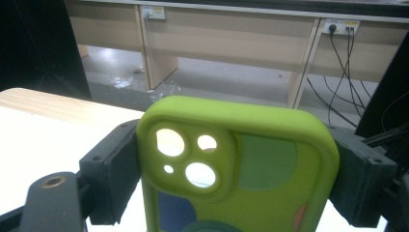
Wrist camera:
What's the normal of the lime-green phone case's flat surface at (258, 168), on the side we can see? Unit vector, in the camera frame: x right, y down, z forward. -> x=-0.17, y=0.31, z=-0.94
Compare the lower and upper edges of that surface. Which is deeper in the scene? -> lower
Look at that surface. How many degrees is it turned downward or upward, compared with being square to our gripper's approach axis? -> down by 1 degree
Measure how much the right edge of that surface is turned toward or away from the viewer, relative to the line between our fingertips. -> toward by 10 degrees
